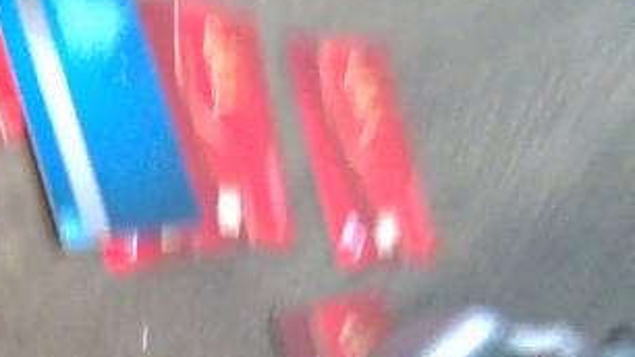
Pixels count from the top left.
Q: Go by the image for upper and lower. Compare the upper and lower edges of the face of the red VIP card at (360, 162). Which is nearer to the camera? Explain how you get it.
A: Normal (right, down, forward): x=0.69, y=-0.40, z=-0.60
Result: Lower.
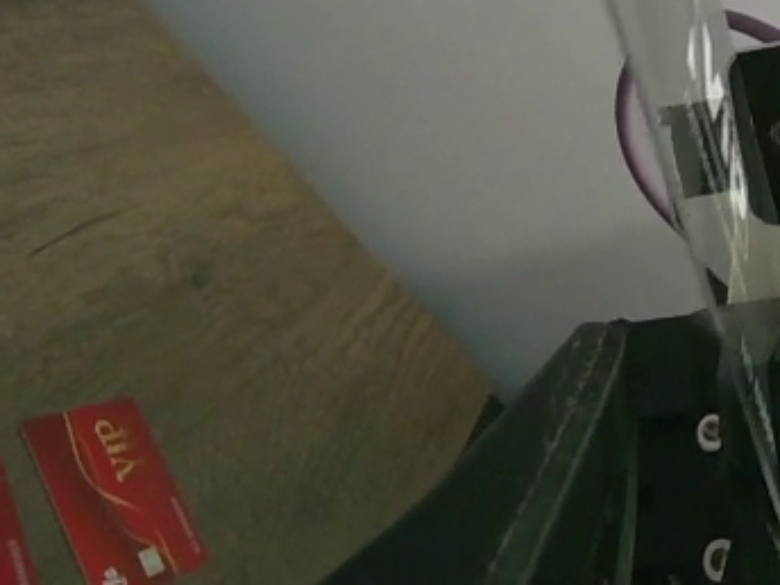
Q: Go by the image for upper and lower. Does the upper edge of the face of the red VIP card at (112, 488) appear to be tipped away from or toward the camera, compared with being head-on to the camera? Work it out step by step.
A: Normal (right, down, forward): x=0.68, y=-0.56, z=-0.47
Result: Away.
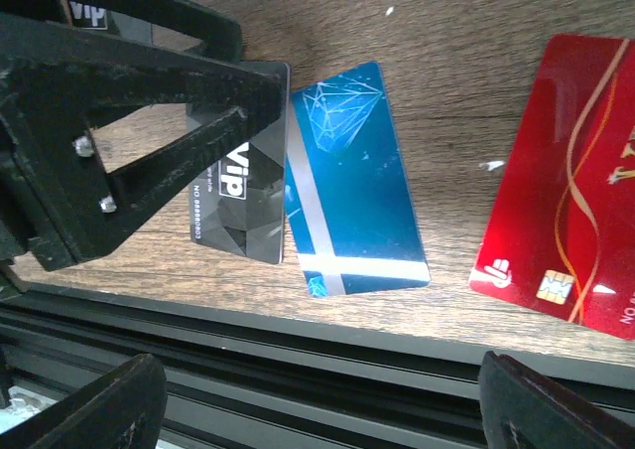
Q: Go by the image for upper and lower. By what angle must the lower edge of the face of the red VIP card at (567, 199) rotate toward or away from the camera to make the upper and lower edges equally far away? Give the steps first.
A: Normal (right, down, forward): x=-0.43, y=0.23, z=-0.87
Result: Turn it 10 degrees toward the camera.
